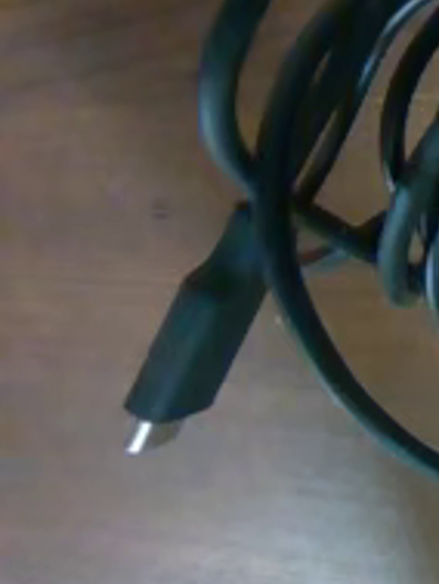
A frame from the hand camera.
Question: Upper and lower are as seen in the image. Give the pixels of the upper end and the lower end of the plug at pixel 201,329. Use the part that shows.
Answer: 261,211 and 137,454

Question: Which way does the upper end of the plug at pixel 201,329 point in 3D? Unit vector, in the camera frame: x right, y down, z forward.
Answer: [0.36, -0.86, -0.36]

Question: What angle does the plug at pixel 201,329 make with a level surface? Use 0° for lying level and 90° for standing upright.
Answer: 26°

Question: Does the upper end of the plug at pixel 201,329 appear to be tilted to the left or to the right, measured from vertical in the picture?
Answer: Right

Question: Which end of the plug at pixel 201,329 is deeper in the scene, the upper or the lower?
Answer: Lower

